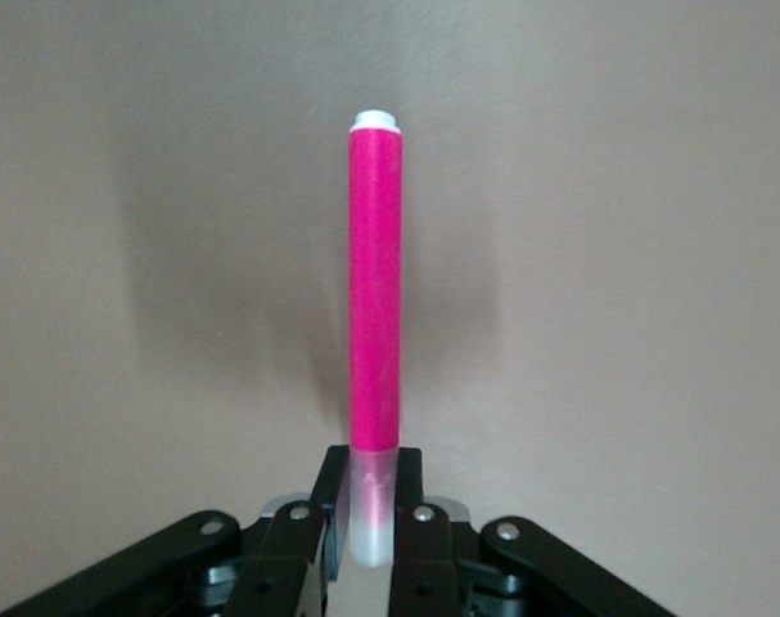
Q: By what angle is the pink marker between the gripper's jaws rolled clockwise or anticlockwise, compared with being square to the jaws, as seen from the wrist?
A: Clockwise by 3 degrees.
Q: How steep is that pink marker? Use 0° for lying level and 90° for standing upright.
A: 5 degrees.
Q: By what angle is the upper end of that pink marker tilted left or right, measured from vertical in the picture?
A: Right by 1 degree.
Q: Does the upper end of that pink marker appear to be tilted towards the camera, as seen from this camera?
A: Yes.
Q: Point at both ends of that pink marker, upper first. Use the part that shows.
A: (380, 111) and (371, 566)
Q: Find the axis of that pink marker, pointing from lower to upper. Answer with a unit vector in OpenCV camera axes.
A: [0.02, -0.98, -0.18]
